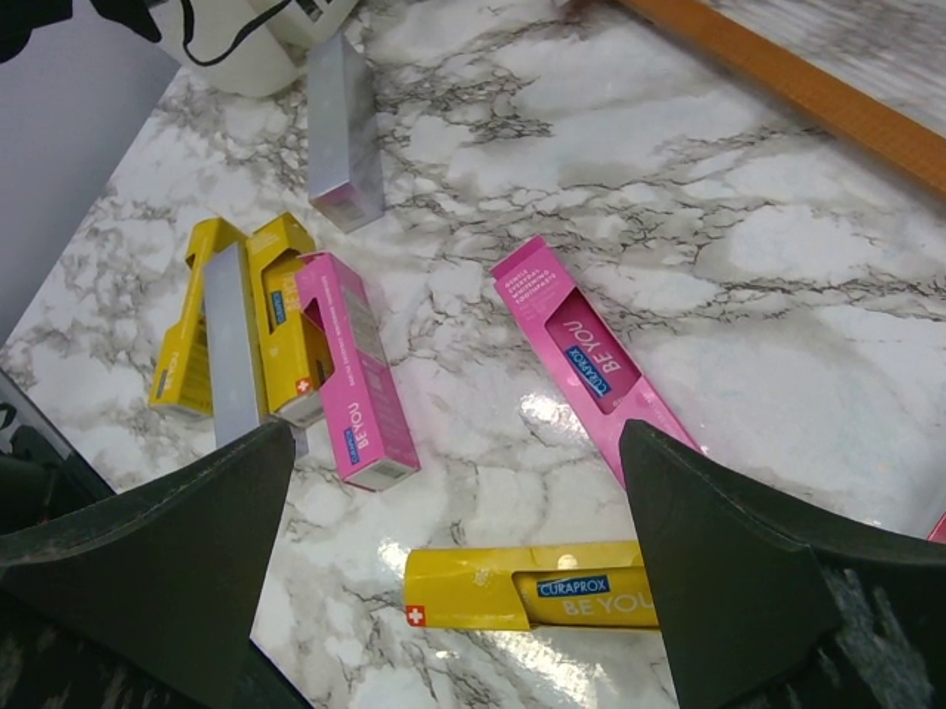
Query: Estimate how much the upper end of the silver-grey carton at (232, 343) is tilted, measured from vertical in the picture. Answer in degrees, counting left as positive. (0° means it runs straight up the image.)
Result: 6
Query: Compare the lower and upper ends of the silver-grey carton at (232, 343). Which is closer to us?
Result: Lower
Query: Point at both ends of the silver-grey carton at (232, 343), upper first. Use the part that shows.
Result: (222, 241) and (243, 444)
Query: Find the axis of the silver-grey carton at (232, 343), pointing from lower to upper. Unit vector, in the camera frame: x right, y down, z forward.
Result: [-0.29, -0.81, 0.51]
